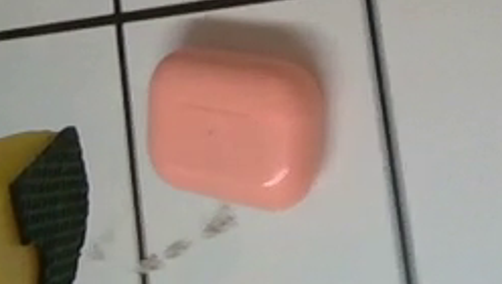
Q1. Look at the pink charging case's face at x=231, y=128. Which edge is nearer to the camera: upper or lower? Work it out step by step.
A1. Normal (right, down, forward): (-0.43, 0.20, -0.88)
Result: the upper edge

